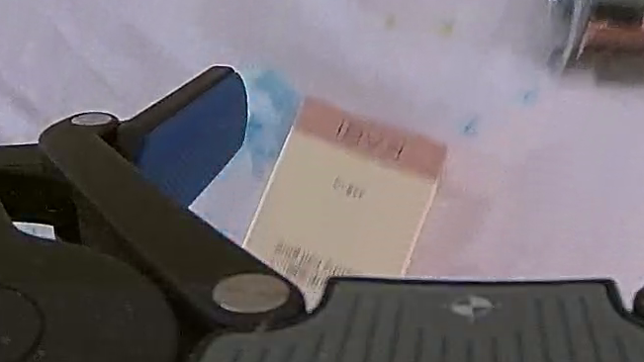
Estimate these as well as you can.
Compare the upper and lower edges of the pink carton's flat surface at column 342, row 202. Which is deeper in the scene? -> upper
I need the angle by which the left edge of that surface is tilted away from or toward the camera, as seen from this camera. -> away by 4 degrees
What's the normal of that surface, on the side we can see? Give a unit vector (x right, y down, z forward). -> x=-0.10, y=-0.17, z=-0.98
